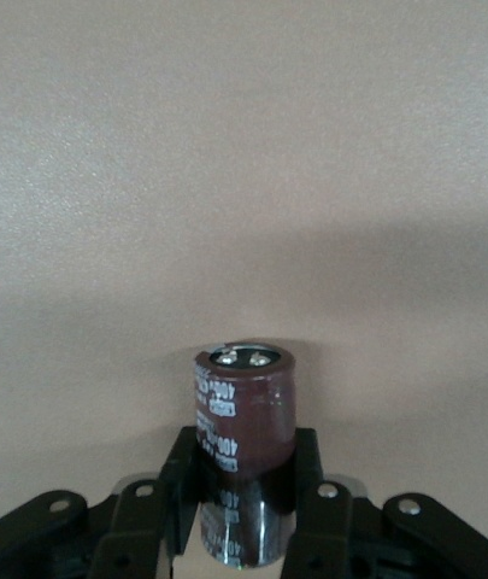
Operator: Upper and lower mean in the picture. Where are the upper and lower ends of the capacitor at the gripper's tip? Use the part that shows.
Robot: column 242, row 342 and column 251, row 567
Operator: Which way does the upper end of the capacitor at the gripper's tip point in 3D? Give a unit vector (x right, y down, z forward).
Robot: [-0.04, -0.99, -0.11]
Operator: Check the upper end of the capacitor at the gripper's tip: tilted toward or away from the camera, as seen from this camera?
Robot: Toward.
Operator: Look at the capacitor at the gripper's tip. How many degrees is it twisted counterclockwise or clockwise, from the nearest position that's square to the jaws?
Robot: 1 degree counterclockwise.
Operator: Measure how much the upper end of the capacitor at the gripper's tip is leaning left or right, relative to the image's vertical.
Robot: 2 degrees left.
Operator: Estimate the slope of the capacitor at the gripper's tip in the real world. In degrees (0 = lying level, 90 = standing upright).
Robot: 2 degrees.
